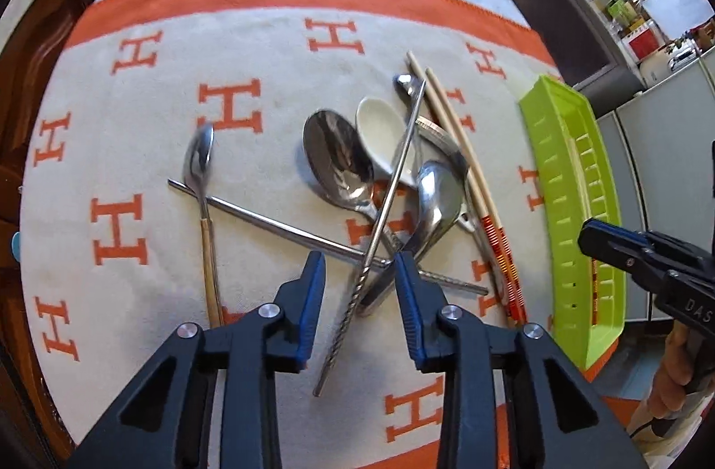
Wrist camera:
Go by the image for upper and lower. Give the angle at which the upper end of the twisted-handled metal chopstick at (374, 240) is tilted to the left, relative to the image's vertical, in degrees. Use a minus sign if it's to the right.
-19
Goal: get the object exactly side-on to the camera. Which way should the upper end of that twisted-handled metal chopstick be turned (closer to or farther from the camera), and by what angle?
Turn it closer to the camera by 10°.
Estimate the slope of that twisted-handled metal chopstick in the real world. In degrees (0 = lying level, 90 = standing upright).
5°.
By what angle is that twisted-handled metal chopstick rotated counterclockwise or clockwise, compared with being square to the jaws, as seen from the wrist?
CW by 22°.
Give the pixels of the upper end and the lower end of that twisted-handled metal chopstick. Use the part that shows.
(424, 79) and (316, 396)
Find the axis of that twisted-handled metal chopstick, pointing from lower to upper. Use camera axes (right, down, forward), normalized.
(0.33, -0.94, 0.11)
